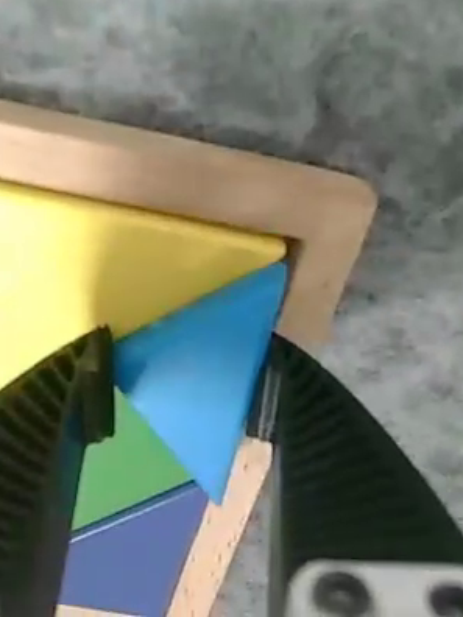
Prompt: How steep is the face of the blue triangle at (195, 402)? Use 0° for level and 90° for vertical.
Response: 15°

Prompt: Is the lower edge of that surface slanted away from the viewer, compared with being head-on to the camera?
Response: Yes

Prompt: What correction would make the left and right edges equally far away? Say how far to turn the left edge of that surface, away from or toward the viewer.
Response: Turn it toward the viewer by 7°

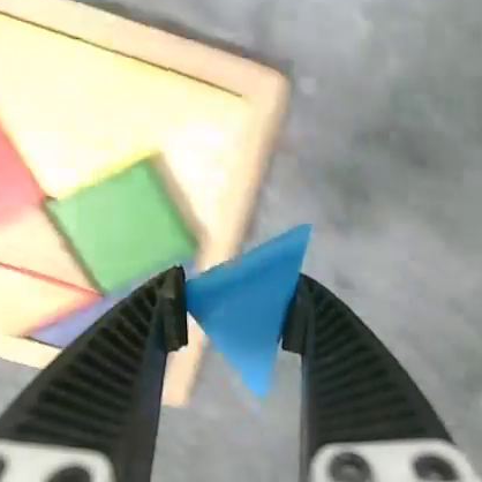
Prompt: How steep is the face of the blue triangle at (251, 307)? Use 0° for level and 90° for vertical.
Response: 6°

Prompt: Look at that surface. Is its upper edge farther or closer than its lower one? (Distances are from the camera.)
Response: Closer

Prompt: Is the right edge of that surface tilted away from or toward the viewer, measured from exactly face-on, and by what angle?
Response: Toward the viewer by 2°

